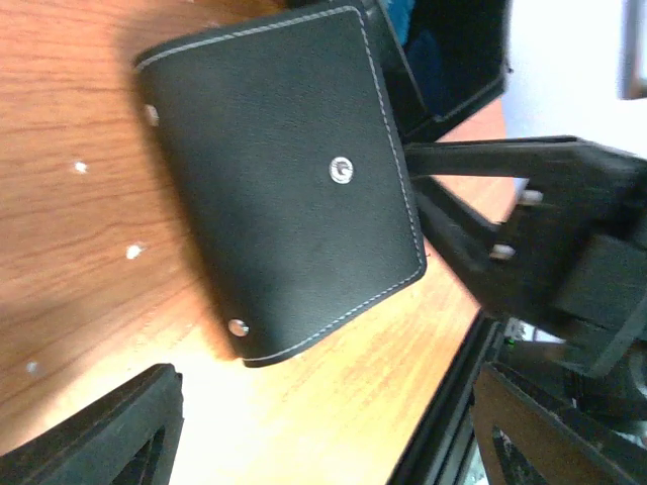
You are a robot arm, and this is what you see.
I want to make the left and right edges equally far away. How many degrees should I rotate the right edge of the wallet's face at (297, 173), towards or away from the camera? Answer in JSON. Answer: {"turn": "towards", "degrees": 24}
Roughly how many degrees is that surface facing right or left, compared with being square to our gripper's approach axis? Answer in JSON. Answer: {"direction": "right", "degrees": 29}
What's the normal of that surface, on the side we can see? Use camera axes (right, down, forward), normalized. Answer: (0.47, 0.11, -0.88)
